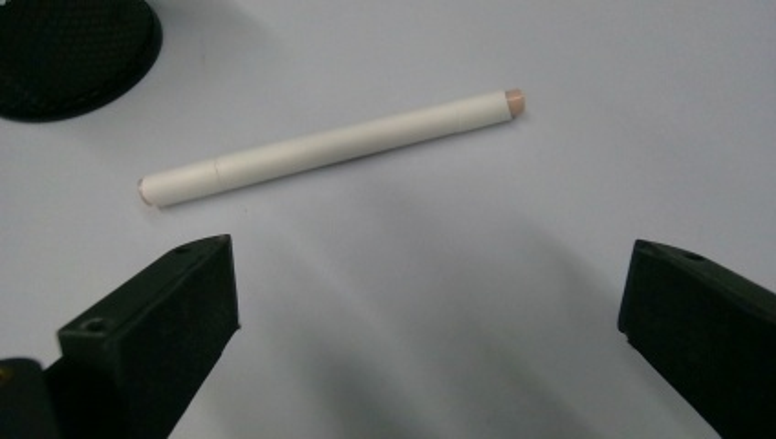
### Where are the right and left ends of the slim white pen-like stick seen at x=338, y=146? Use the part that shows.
x=524, y=100 and x=141, y=195

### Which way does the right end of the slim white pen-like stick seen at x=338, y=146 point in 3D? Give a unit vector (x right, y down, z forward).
(0.96, -0.26, 0.09)

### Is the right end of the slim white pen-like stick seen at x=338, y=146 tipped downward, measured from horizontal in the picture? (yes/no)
no

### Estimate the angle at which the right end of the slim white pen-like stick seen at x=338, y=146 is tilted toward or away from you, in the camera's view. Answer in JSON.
{"direction": "away", "degrees": 1}

